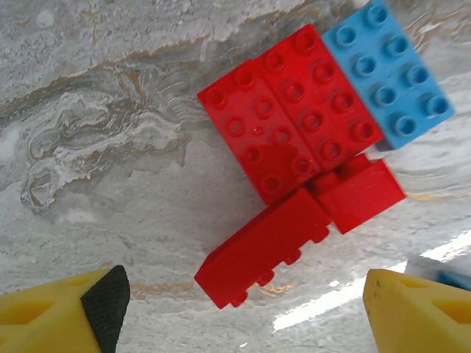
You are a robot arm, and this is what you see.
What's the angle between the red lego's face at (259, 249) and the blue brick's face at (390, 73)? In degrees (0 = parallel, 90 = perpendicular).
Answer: 3 degrees
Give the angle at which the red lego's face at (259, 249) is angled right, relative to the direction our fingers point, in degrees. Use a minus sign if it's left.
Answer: -7
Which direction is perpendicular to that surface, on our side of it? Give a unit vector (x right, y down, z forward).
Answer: (-0.13, -0.01, -0.99)
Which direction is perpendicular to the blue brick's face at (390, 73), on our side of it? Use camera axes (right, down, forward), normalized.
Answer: (-0.08, 0.01, -1.00)
